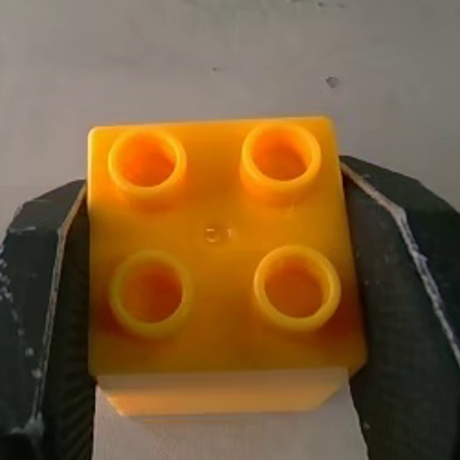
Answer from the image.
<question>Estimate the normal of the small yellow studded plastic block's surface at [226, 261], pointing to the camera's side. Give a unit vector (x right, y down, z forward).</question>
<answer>[-0.02, -0.30, -0.95]</answer>
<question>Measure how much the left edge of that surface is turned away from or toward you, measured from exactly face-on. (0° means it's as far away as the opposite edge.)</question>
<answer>1 degree away.</answer>
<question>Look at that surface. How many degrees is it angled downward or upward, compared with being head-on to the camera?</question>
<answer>15 degrees up.</answer>
